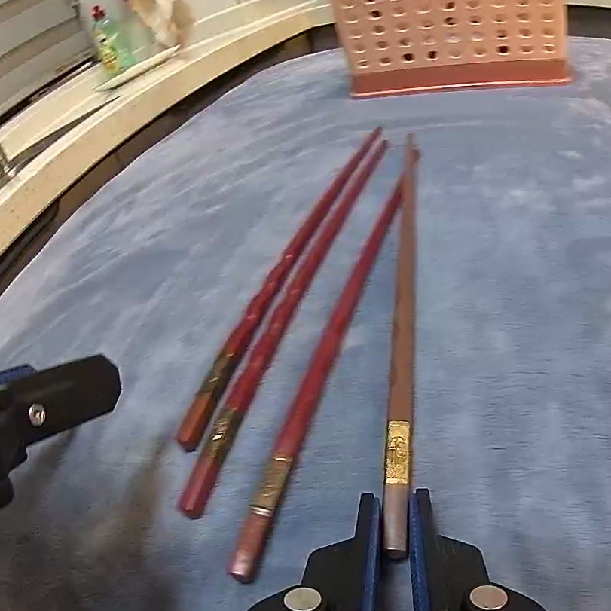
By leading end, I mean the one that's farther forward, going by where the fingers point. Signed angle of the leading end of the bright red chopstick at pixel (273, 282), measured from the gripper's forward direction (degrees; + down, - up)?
-42
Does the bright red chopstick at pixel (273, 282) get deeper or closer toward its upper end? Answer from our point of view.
deeper
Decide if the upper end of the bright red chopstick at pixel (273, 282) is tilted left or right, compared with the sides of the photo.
right
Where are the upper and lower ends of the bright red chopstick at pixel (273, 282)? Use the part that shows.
(380, 127) and (181, 447)
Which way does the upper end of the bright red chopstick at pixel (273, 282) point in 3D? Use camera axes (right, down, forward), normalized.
x=0.37, y=-0.70, z=0.61
